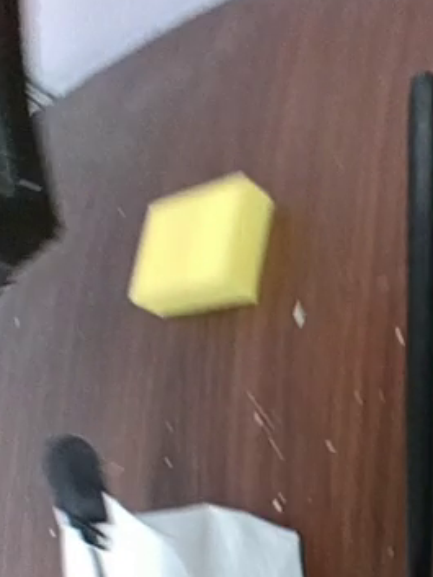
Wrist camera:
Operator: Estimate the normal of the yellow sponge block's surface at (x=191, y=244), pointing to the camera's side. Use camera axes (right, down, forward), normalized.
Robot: [-0.66, -0.31, -0.68]
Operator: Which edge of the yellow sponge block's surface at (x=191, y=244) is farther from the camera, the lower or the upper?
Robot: Upper
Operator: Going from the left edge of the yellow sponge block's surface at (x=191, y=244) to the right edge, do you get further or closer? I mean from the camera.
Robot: Closer
